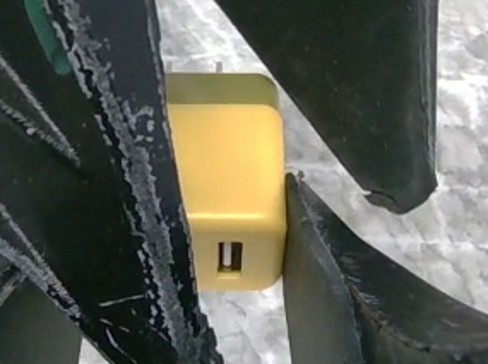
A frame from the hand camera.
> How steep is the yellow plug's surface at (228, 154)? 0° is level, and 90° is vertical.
29 degrees
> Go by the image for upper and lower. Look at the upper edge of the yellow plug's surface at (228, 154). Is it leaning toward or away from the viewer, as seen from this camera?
away
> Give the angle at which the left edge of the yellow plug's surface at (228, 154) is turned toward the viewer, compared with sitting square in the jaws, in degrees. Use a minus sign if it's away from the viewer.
3
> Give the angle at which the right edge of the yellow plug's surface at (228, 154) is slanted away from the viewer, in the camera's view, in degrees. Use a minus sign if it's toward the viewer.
4
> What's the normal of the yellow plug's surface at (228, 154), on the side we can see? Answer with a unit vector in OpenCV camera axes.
(0.08, -0.52, -0.85)
